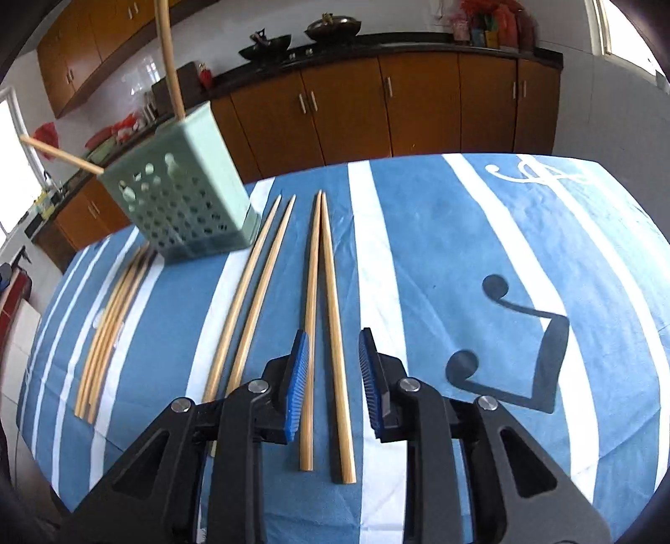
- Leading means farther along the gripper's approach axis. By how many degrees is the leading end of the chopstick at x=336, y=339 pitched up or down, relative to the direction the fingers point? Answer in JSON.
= {"direction": "up", "degrees": 33}
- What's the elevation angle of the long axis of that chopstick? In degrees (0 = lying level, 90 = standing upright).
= 0°.
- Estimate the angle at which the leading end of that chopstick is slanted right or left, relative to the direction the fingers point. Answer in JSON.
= {"direction": "left", "degrees": 5}
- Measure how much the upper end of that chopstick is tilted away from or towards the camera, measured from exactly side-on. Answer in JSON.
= {"direction": "away", "degrees": 38}
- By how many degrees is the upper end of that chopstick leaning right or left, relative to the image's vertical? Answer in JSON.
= {"direction": "left", "degrees": 5}
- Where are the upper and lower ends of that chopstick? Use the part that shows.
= x=323, y=192 and x=349, y=483
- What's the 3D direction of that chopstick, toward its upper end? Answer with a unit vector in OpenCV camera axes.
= (-0.08, -0.74, 0.67)
